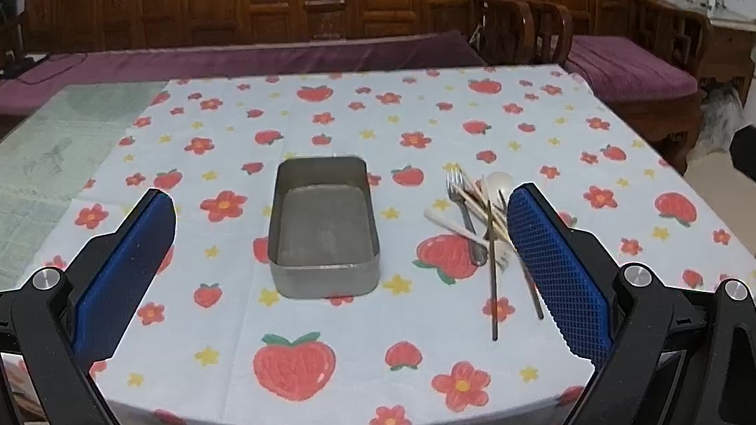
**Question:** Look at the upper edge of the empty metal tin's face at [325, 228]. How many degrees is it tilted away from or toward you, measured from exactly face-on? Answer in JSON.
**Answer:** {"direction": "away", "degrees": 45}

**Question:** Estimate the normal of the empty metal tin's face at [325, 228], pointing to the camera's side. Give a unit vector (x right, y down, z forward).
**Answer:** (0.02, -0.74, -0.68)

